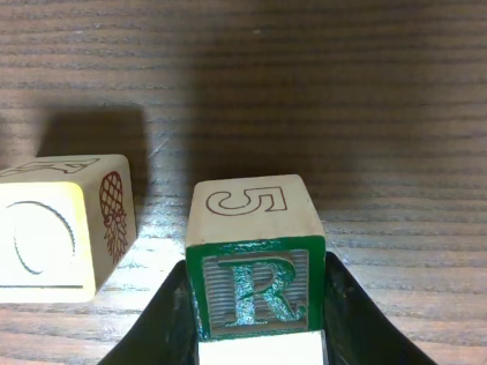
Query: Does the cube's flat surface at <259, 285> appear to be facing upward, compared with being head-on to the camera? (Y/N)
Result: N
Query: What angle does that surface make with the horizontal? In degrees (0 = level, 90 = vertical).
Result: 9 degrees
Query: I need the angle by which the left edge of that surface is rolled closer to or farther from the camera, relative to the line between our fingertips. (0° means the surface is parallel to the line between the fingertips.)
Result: 4 degrees closer
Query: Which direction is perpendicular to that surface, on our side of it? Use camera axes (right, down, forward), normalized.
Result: (0.06, 0.39, -0.92)
